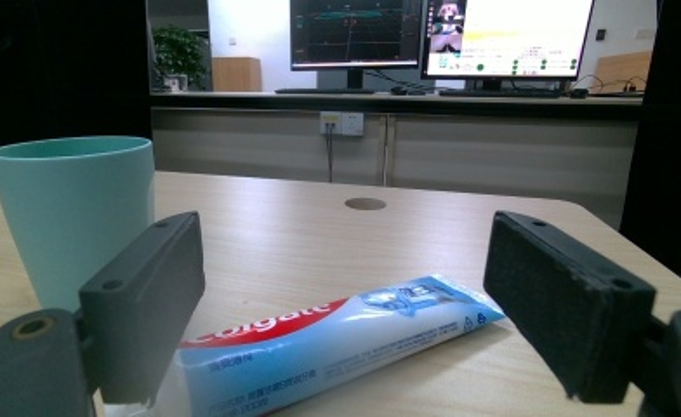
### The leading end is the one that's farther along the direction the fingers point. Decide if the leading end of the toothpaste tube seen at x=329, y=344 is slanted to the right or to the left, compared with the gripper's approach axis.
Right.

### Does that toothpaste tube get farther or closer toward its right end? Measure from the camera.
Farther.

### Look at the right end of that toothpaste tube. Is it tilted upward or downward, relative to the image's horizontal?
Up.

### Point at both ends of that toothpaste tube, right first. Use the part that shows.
x=493, y=291 and x=155, y=398

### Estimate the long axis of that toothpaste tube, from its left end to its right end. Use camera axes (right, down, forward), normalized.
(0.81, -0.07, 0.59)

